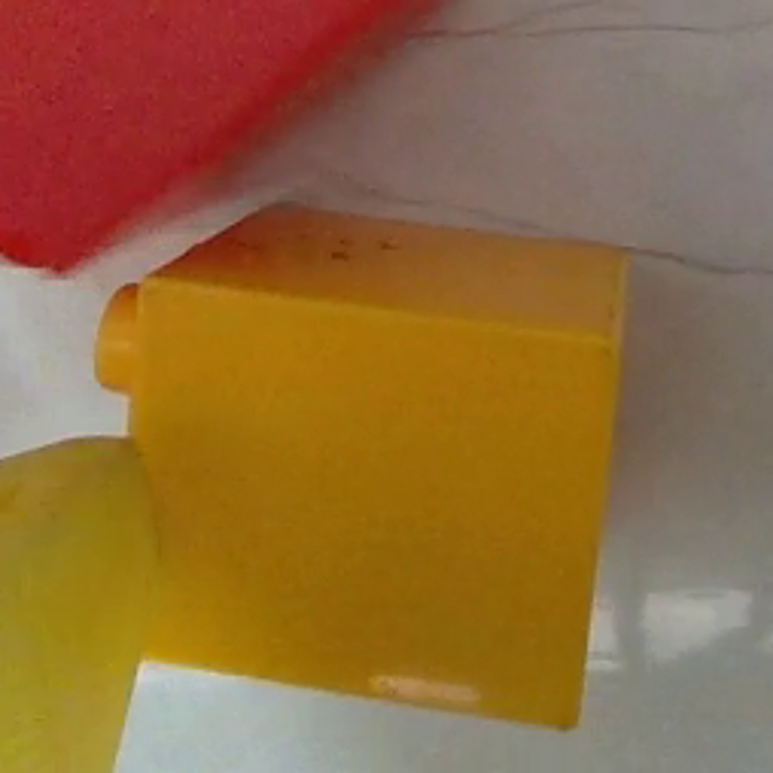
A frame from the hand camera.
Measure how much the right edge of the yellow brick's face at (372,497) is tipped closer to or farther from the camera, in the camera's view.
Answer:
Closer by 13°
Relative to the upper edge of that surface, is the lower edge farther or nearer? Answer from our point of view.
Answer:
Farther
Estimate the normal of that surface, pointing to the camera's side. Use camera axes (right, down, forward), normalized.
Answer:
[-0.19, 0.33, -0.92]
